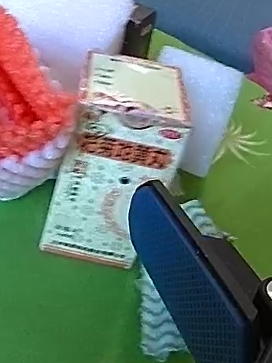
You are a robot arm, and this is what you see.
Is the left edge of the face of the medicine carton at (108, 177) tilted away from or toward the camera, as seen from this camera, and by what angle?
Away from the camera by 4 deg
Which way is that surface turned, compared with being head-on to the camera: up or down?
Down
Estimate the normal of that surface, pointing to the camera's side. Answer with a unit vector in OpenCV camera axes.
(0.00, 0.65, -0.76)
